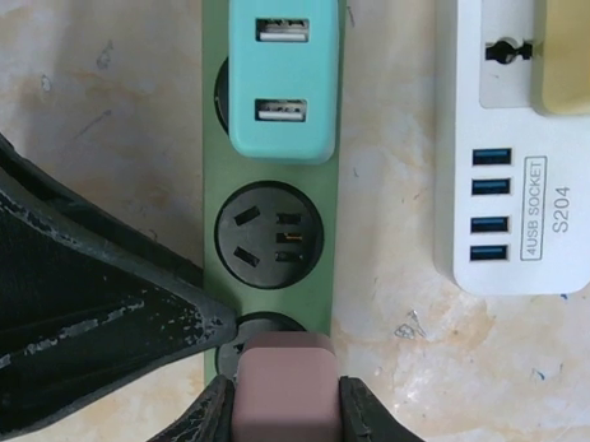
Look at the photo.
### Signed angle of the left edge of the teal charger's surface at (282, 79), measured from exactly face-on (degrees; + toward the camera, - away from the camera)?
-5

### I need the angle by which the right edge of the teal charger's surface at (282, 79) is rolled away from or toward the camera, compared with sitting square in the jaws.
2 deg toward

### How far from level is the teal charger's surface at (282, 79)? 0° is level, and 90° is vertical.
0 deg

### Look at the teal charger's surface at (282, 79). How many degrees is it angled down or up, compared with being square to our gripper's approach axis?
36 deg up

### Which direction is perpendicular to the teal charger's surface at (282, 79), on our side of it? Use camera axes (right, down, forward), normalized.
(-0.06, 0.08, -0.99)

